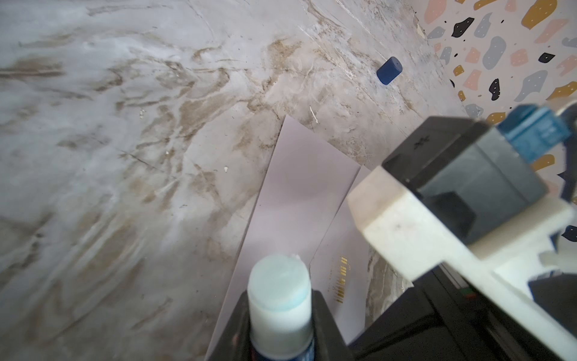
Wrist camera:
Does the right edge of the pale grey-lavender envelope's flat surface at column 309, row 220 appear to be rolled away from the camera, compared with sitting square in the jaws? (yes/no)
yes
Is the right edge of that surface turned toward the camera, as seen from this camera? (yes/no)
no
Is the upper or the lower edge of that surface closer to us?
lower
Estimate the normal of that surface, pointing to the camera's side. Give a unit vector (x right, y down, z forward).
x=0.49, y=-0.36, z=-0.79
